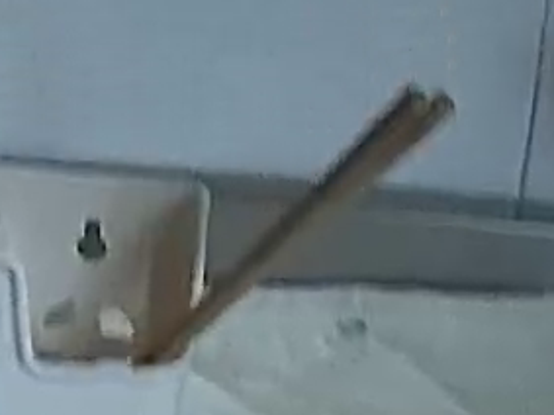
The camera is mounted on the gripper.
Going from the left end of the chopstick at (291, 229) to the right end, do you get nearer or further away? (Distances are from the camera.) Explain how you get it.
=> Ends: right (440, 86); left (138, 369)
Axis, left to right (right, down, forward): x=0.59, y=-0.56, z=-0.59
Result: Nearer.
